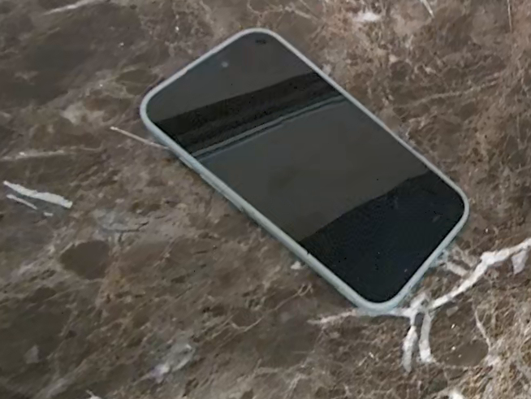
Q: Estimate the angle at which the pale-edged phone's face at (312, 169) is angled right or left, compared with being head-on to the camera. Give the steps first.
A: Normal (right, down, forward): [-0.13, -0.37, -0.92]
Result: left by 4 degrees
